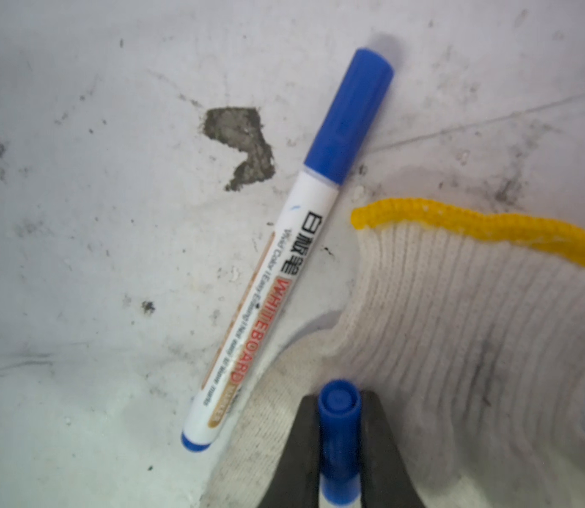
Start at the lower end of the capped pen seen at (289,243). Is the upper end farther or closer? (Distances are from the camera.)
Closer
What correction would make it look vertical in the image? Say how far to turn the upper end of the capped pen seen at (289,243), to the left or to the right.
Turn it 25 degrees left
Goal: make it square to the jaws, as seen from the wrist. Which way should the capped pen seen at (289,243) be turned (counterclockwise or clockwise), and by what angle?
Turn it 28 degrees CCW
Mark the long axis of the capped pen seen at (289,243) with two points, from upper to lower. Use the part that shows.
(377,53) and (192,451)
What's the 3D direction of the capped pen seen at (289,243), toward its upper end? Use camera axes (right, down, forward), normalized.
(0.43, -0.86, -0.27)
